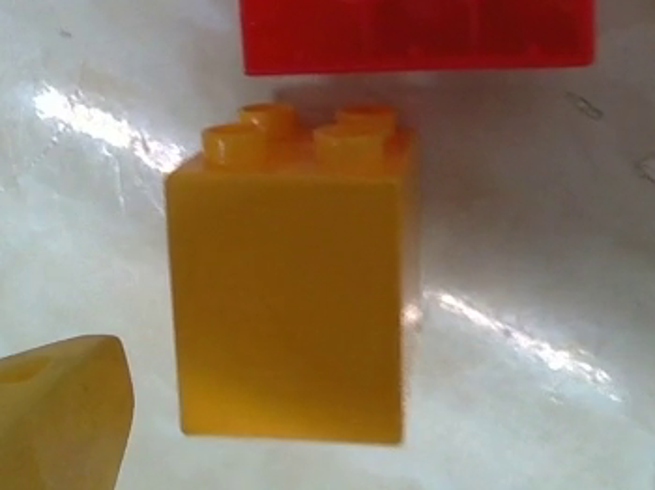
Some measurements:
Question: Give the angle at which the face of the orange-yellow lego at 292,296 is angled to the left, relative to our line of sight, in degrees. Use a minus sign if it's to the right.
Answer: 13

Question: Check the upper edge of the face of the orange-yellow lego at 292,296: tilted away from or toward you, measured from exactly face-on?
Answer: Toward

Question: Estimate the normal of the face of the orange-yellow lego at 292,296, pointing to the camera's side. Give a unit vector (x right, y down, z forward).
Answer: (-0.17, 0.35, -0.92)

